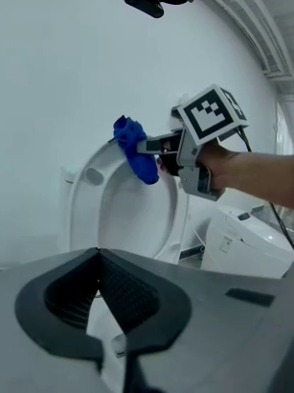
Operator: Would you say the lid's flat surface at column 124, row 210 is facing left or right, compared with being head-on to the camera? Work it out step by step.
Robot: Normal (right, down, forward): [0.64, 0.20, -0.74]
Result: right
